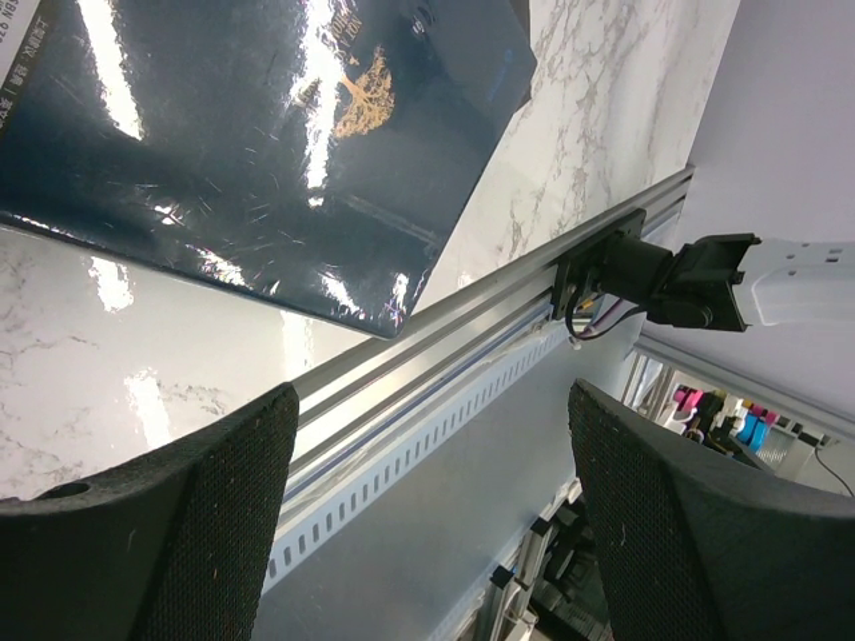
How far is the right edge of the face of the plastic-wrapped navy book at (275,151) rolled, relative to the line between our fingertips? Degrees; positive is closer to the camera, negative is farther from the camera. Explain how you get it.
Normal (right, down, forward): [0.74, 0.42, -0.52]
Line between the fingertips: [1.00, -0.01, -0.02]
Result: -49
